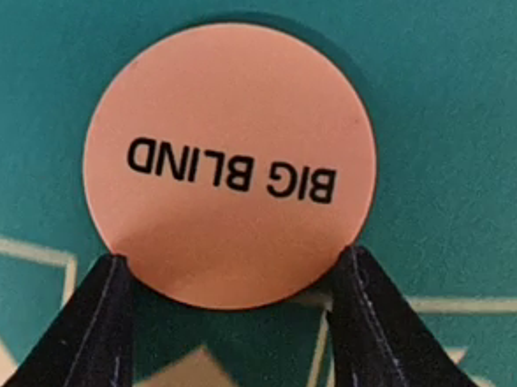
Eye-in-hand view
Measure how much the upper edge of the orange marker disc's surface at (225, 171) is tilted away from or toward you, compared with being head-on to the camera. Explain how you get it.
Normal (right, down, forward): [0.09, 0.17, -0.98]
Result: 8° toward
